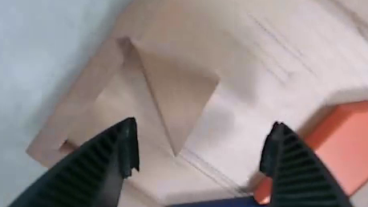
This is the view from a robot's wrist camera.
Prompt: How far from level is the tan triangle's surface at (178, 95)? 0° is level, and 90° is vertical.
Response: 3°

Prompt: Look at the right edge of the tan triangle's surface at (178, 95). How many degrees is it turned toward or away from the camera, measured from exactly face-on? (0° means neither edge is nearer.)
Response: away by 2°

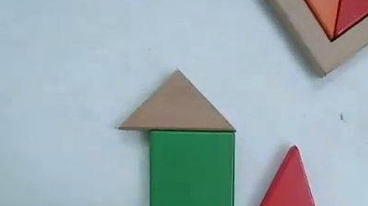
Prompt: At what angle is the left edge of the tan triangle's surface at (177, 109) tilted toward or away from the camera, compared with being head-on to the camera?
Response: away by 4°

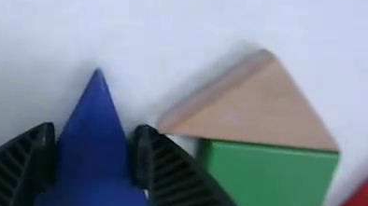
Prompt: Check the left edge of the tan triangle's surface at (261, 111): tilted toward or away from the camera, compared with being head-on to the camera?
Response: toward

